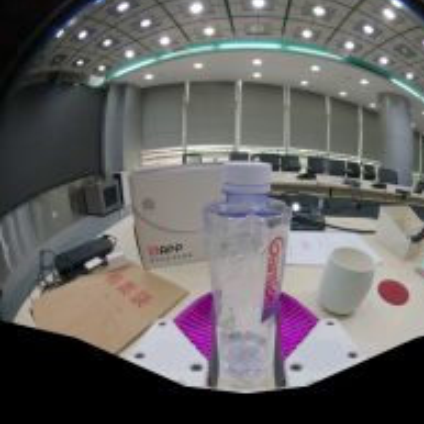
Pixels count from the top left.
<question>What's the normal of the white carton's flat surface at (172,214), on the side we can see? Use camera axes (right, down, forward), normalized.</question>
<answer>[0.26, 0.31, -0.92]</answer>
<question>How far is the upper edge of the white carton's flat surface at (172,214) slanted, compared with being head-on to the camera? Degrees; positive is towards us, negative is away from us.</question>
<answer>18</answer>
